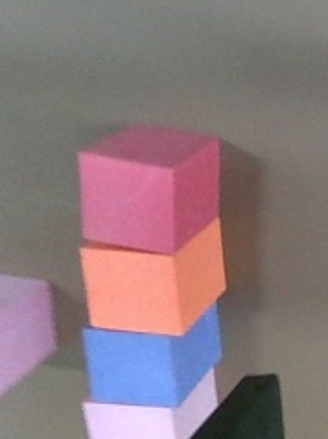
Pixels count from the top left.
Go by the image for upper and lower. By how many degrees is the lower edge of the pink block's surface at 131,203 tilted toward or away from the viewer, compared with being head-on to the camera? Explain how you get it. Normal (right, down, forward): [-0.47, 0.37, -0.81]
Result: away by 24°
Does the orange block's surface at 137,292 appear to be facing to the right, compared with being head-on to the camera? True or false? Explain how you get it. Normal (right, down, forward): [-0.48, 0.38, -0.79]
Result: false
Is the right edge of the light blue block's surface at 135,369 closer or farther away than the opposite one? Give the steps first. Normal (right, down, forward): [-0.49, 0.38, -0.78]
Result: closer
